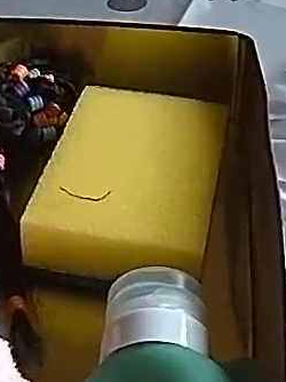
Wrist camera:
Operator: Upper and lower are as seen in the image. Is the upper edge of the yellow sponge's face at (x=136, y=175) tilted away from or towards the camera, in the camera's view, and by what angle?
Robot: Away from the camera by 50°.
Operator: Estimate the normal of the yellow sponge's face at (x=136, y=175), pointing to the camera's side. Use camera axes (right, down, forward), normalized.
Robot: x=0.05, y=-0.76, z=-0.65
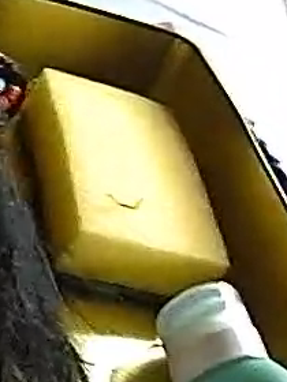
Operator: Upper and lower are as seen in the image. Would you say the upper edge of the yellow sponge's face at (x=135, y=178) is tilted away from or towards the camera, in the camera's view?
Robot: Away from the camera.
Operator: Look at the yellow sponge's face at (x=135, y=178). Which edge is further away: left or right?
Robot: The right edge.
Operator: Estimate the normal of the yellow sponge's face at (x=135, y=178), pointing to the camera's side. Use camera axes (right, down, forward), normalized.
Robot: x=0.49, y=-0.68, z=-0.54
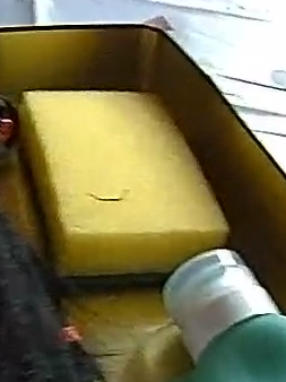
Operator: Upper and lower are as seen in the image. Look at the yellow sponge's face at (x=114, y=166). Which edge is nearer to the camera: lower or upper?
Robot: The lower edge.
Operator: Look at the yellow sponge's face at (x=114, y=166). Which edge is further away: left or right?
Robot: The right edge.
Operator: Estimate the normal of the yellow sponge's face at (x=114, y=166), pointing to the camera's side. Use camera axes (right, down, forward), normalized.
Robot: x=0.21, y=-0.76, z=-0.62
